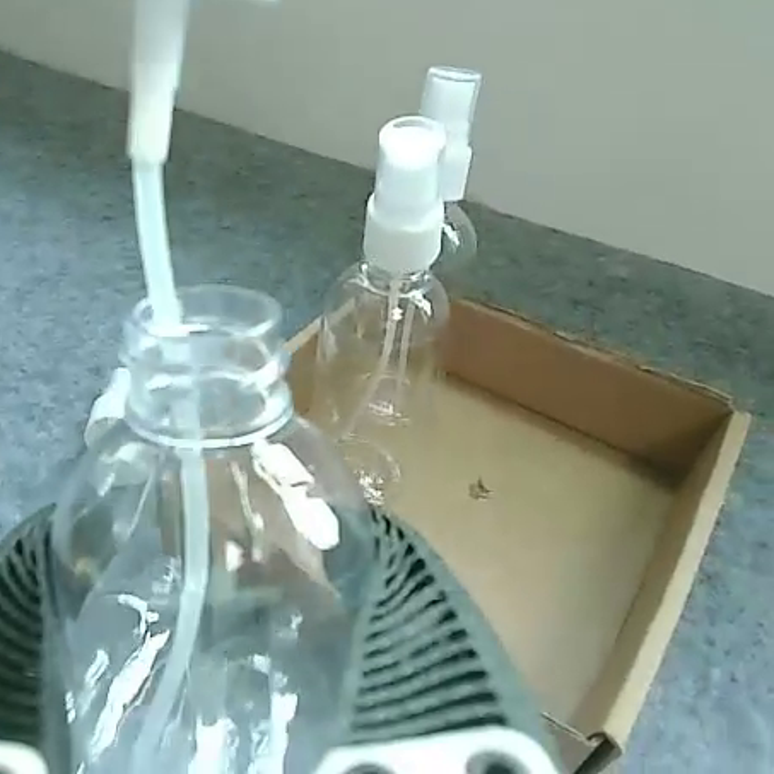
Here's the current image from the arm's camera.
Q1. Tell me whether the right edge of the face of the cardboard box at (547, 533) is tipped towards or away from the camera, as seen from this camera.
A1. Away

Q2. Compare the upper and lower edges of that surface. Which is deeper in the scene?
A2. Upper

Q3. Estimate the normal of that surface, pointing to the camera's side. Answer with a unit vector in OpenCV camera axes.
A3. x=0.13, y=-0.74, z=-0.66

